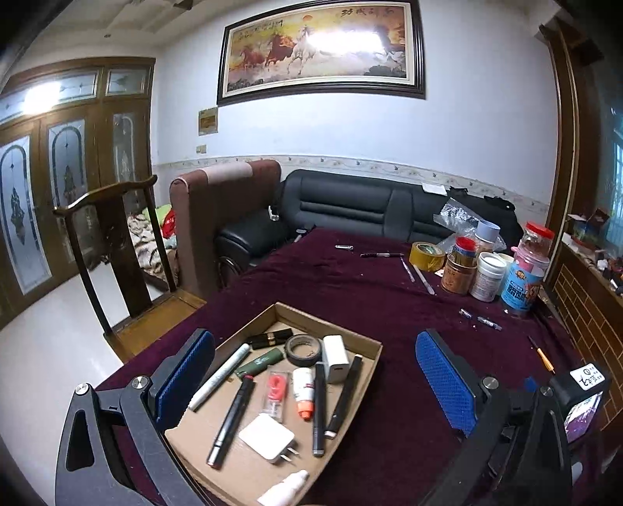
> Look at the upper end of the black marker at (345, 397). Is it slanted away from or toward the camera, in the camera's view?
Away.
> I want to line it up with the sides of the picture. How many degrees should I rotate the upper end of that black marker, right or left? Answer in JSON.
{"turn": "left", "degrees": 20}
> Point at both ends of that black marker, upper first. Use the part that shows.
(360, 354) and (329, 438)
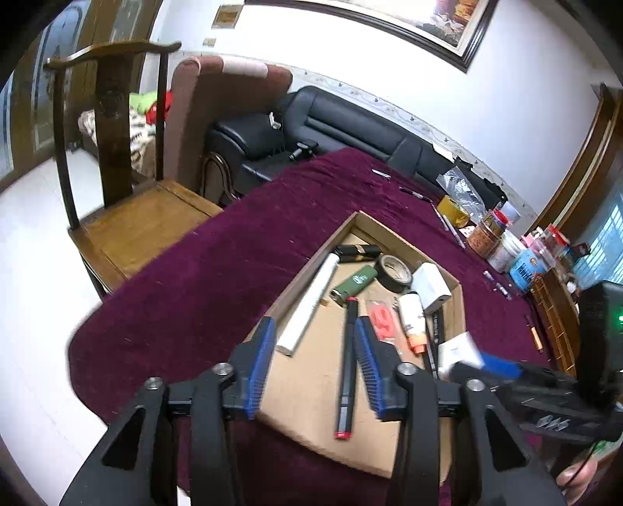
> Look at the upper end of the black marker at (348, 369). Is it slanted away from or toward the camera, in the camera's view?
Away.
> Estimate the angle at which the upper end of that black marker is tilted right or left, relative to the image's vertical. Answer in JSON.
{"direction": "right", "degrees": 3}
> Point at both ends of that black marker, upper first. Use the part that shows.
(350, 297) and (343, 439)
